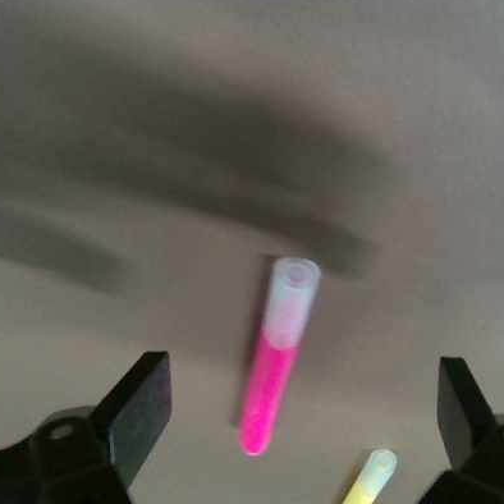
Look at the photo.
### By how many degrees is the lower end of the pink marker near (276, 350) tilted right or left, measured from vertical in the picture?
15 degrees left

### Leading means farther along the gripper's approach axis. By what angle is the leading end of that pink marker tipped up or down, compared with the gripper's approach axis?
55 degrees down

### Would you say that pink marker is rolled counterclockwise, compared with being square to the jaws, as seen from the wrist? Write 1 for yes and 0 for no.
0

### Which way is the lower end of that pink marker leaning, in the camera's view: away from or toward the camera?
away

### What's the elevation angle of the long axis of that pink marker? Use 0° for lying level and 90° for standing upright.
1 degree

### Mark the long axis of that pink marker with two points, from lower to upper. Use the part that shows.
(248, 454) and (302, 258)

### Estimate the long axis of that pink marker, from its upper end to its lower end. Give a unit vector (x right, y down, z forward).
(-0.12, 0.68, 0.72)

